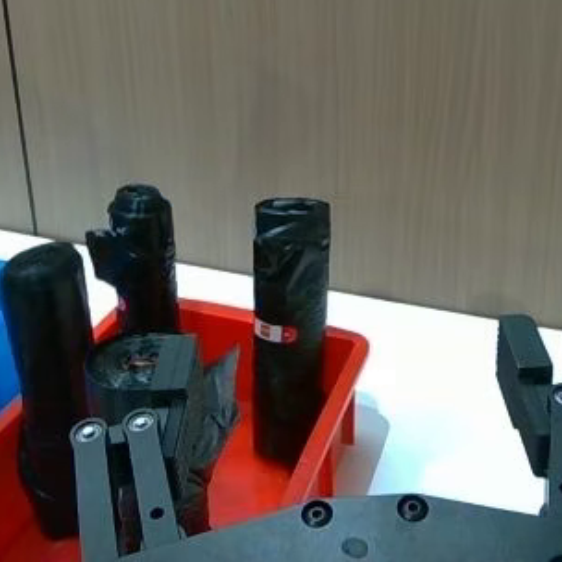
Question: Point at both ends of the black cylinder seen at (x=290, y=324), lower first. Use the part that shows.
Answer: (x=285, y=463) and (x=295, y=198)

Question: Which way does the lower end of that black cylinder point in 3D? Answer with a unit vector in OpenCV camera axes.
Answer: (-0.03, 0.92, 0.39)

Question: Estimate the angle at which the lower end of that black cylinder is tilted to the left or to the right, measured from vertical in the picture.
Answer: 2° left

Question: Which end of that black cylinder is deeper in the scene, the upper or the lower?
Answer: Lower

